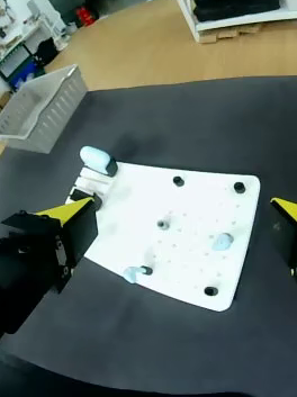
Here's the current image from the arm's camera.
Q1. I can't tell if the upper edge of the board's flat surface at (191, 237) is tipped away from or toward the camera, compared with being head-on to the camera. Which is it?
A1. away

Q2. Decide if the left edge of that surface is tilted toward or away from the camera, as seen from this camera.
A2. away

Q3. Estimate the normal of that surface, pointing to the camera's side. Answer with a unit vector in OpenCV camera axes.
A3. x=-0.49, y=-0.38, z=-0.78

